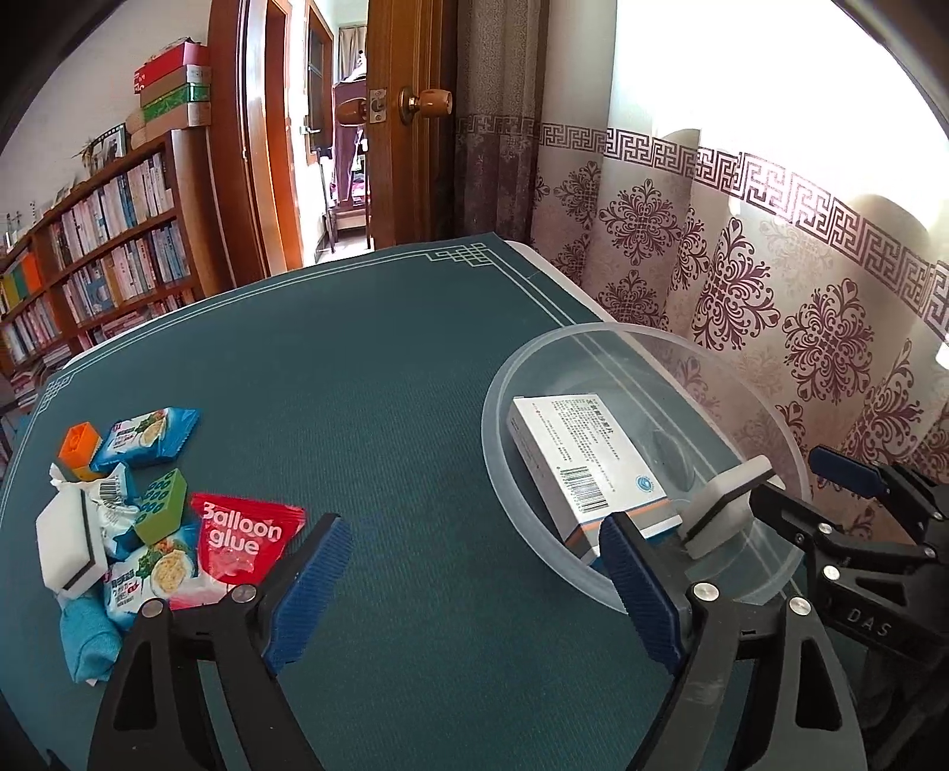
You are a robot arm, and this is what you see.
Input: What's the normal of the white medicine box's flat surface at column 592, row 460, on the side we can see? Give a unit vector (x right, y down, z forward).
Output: x=0.22, y=-0.75, z=-0.62
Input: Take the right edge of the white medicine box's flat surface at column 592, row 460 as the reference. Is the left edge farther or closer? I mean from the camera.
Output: closer
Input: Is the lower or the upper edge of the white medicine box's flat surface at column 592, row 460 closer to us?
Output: the lower edge
